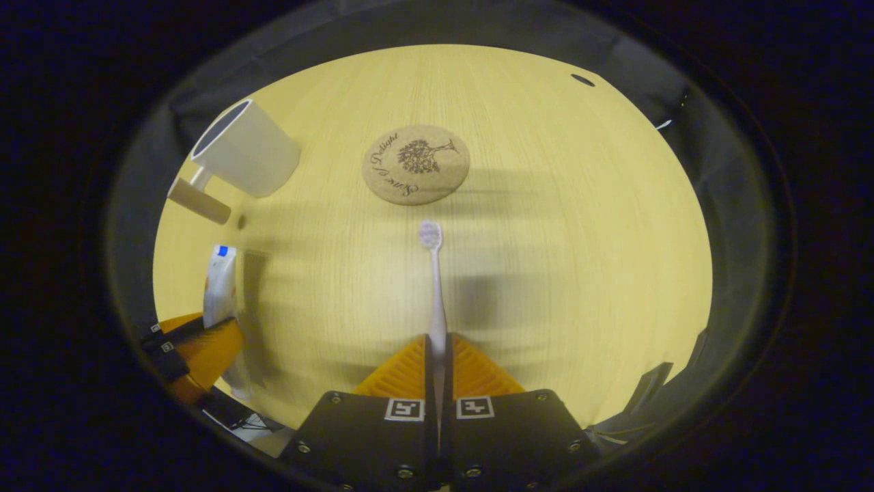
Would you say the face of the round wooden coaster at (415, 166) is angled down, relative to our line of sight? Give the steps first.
Normal (right, down, forward): x=0.01, y=-0.17, z=-0.98
Result: no
